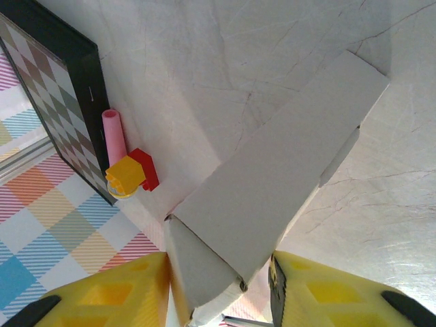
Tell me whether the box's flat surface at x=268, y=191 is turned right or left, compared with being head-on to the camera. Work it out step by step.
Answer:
Normal (right, down, forward): x=0.12, y=-0.49, z=-0.86
Result: Right
